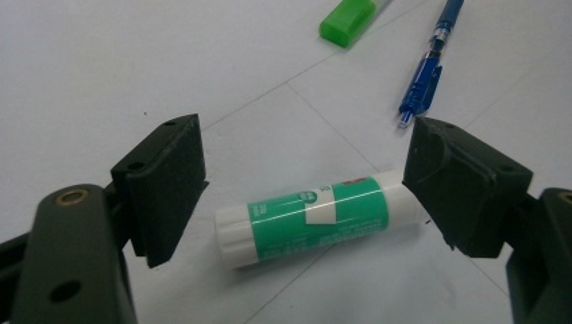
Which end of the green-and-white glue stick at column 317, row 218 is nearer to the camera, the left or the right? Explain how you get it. Ends: right column 419, row 191; left column 218, row 244
Axis, left to right (right, down, forward): (0.96, -0.22, 0.14)
Result: left
